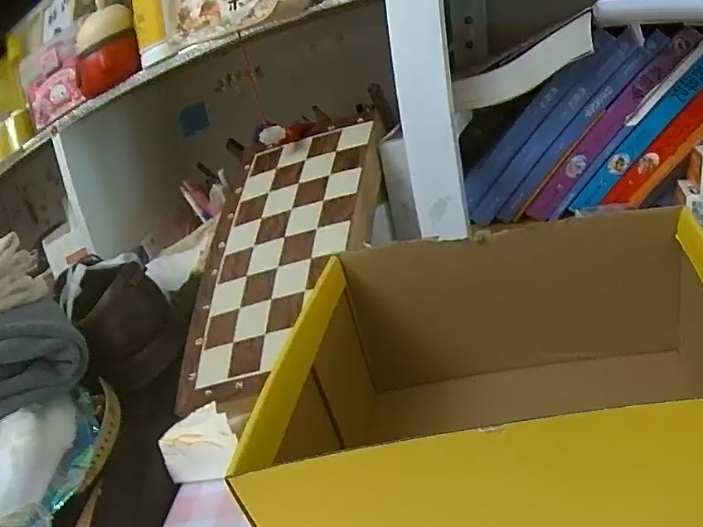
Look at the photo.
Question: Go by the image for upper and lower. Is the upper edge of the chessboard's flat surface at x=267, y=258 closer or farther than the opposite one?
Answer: Farther.

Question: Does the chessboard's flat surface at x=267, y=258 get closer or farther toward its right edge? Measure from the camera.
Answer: Closer.

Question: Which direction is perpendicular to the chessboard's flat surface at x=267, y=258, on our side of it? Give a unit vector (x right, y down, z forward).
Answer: (-0.37, -0.57, -0.73)

